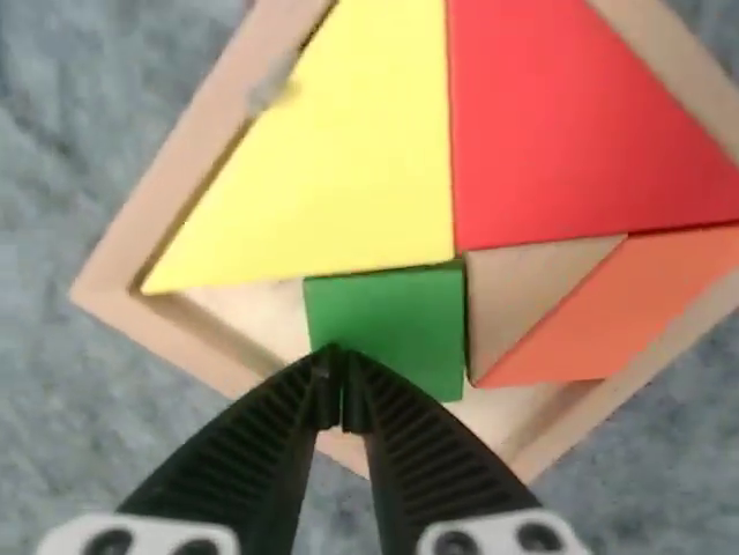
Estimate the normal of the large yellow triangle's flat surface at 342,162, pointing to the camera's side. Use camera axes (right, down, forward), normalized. x=-0.01, y=0.37, z=-0.93
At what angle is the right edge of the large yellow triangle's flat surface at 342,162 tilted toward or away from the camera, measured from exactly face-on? Toward the camera by 3°
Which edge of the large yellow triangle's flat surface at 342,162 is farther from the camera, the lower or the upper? The lower edge
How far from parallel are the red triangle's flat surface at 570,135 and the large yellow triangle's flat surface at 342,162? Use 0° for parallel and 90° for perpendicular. 2°
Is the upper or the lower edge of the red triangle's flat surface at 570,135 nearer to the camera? The upper edge
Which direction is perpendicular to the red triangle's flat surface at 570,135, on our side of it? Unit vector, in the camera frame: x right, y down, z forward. x=0.03, y=0.38, z=-0.93
